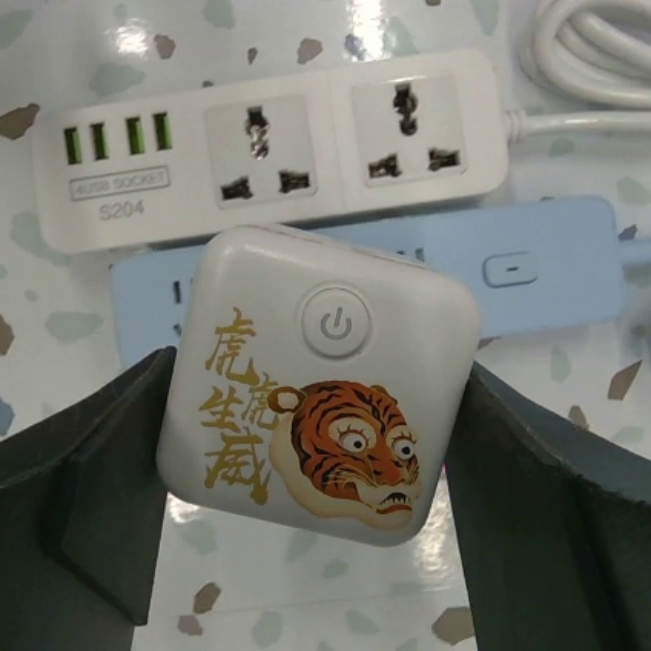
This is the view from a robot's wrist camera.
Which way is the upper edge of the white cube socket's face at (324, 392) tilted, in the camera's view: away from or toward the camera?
toward the camera
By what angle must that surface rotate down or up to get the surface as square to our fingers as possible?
turn it down by 43 deg
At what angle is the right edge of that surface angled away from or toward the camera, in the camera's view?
0 deg
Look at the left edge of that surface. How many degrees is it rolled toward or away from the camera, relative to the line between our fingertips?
away from the camera by 1 deg
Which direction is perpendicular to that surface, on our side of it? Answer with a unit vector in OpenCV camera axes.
(0.00, 0.19, -0.98)
